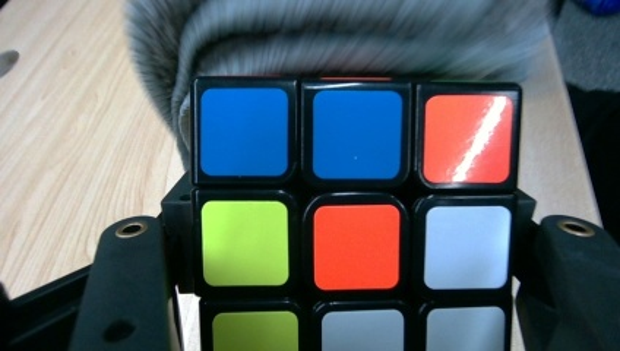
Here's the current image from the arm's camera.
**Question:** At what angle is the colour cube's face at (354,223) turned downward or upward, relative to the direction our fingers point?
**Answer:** 15° upward.

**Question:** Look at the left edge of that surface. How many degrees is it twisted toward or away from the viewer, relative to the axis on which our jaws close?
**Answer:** 2° away from the viewer.

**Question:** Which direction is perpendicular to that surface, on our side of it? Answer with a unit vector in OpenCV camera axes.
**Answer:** x=-0.03, y=0.04, z=-1.00

